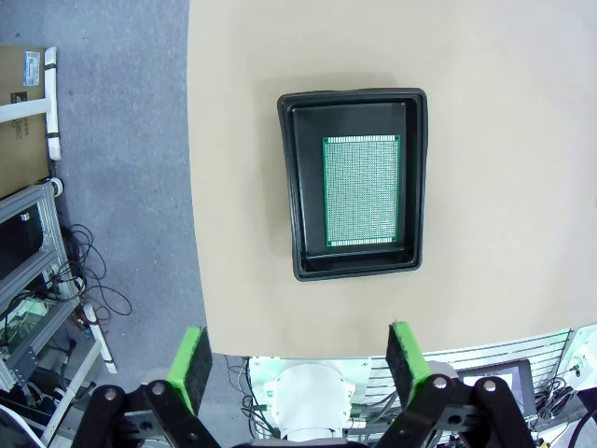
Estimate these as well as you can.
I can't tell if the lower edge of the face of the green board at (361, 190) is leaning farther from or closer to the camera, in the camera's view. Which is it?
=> Farther.
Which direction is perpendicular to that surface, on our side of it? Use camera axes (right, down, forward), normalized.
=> [0.00, 0.38, -0.93]
